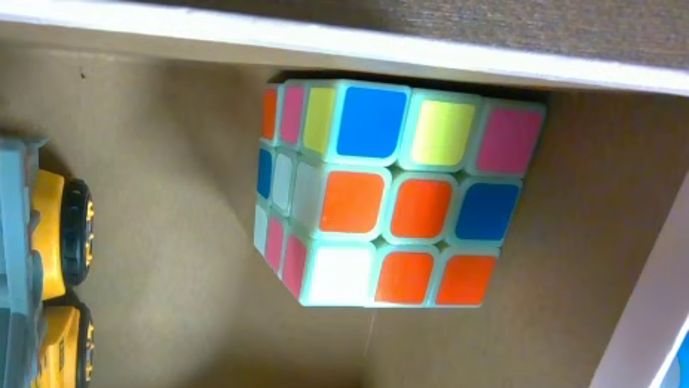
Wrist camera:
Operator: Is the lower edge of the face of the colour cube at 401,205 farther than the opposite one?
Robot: yes
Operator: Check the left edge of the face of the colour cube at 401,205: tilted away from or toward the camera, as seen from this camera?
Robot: toward the camera
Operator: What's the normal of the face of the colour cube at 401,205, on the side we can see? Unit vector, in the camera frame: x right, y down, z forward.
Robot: [0.37, 0.24, -0.90]
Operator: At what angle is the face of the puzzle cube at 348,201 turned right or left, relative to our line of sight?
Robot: right by 23°
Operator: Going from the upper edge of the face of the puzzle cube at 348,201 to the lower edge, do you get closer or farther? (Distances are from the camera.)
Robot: farther
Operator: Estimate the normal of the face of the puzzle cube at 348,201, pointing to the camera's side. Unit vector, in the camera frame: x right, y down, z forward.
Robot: [0.38, 0.23, -0.90]
